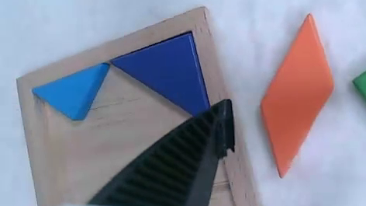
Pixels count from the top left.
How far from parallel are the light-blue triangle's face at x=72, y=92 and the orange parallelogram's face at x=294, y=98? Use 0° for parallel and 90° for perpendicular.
3 degrees

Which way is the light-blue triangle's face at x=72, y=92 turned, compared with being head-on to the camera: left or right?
left

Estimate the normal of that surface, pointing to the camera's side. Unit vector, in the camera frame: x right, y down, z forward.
x=-0.44, y=0.03, z=-0.90

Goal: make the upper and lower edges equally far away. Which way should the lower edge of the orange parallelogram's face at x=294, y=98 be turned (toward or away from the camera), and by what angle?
turn it 4 degrees toward the camera

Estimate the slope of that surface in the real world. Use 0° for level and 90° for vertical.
1 degree

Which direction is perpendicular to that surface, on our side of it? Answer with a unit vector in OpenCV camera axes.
x=-0.43, y=0.07, z=-0.90

